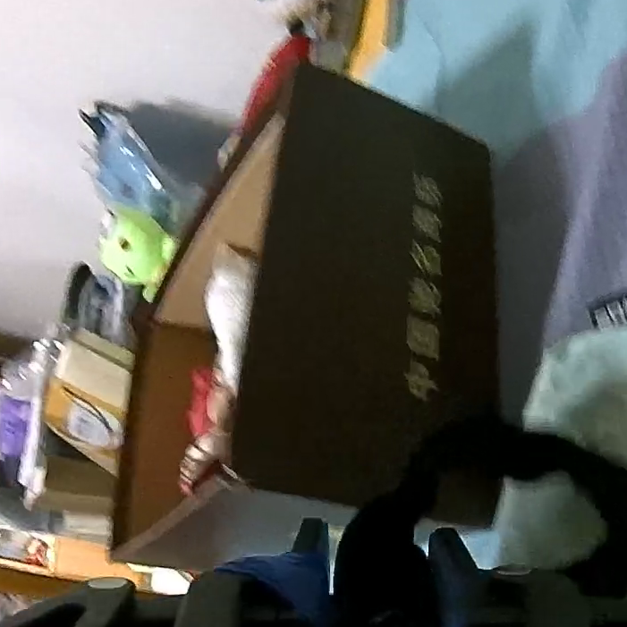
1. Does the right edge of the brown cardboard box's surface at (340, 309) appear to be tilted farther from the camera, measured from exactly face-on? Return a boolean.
True
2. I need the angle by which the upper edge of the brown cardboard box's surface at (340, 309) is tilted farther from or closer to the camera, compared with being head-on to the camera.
Farther by 26 deg
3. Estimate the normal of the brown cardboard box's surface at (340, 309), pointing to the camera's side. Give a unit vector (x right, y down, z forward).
(0.41, -0.38, -0.83)
